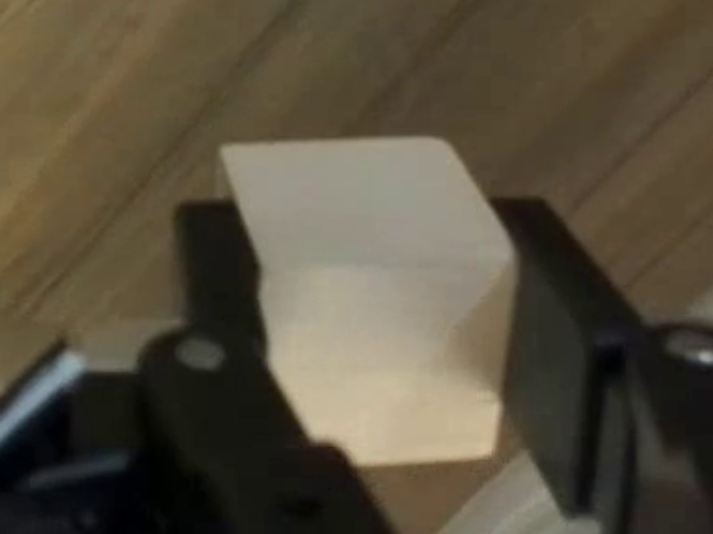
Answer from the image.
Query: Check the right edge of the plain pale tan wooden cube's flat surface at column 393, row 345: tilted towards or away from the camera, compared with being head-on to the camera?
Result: Away from the camera.
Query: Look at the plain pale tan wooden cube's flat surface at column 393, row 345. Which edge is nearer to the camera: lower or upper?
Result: The upper edge.
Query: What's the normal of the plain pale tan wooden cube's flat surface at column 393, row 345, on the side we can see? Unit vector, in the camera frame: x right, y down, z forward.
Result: (0.22, 0.50, -0.84)
